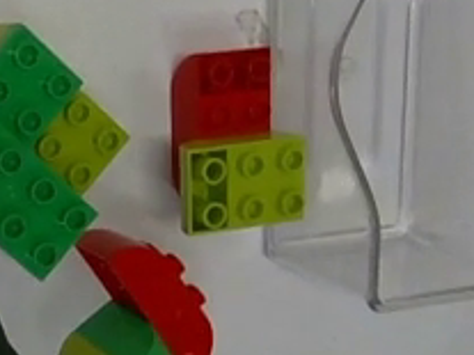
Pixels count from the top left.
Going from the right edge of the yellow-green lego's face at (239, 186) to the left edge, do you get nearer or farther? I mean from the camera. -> nearer
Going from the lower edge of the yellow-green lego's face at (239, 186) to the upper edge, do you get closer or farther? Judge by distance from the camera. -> closer
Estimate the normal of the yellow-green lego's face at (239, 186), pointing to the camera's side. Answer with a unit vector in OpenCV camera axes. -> x=0.54, y=0.16, z=-0.83
